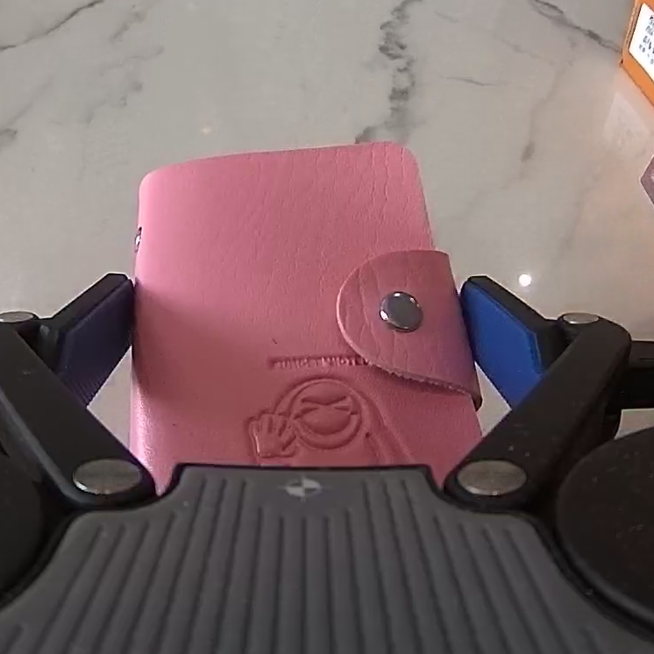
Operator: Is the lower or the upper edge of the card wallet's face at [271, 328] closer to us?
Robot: The lower edge.
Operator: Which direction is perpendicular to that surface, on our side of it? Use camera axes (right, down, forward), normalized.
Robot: (-0.01, -0.38, -0.93)
